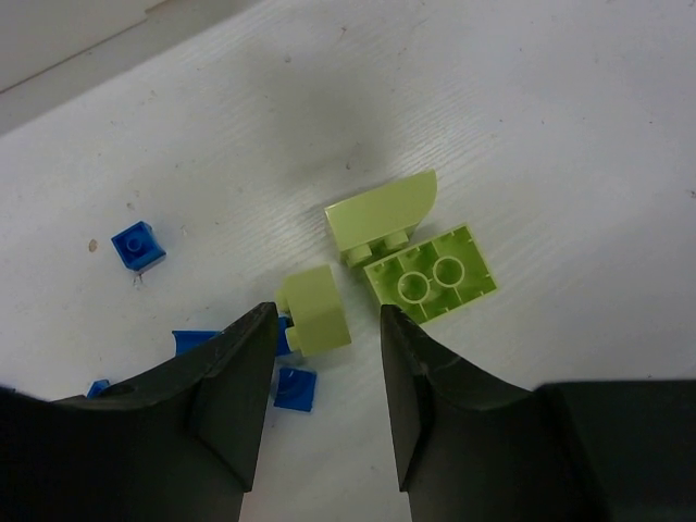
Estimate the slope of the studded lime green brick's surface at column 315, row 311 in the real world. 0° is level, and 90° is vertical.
3°.

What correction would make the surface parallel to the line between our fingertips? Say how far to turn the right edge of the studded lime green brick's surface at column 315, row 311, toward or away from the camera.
Turn it away from the camera by 1°.

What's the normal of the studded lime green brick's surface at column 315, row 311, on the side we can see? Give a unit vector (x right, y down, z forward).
[-0.02, -0.16, -0.99]

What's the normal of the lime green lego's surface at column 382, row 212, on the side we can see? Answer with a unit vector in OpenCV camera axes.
[0.03, -0.17, -0.98]

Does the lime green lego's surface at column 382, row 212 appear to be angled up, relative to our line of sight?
Yes.

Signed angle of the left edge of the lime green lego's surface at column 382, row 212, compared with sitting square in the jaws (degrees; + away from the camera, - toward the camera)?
-2

